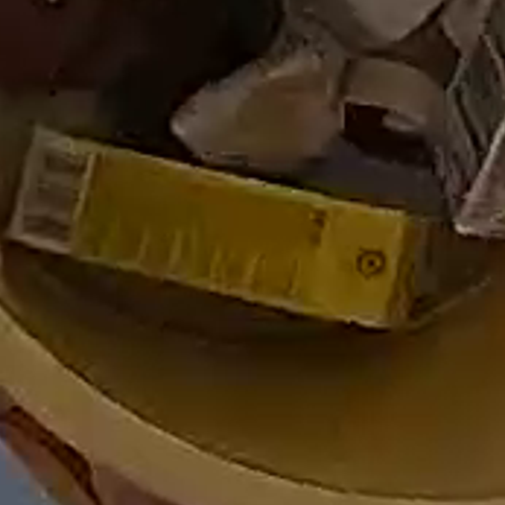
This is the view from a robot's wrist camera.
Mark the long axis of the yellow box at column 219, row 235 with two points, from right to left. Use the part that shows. column 420, row 283 and column 20, row 179
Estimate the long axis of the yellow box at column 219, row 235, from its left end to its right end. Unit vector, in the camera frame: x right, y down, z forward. (0.95, 0.24, -0.17)
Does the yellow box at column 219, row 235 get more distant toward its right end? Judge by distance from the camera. Nope.
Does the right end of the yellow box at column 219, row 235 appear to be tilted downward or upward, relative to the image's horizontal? Downward.
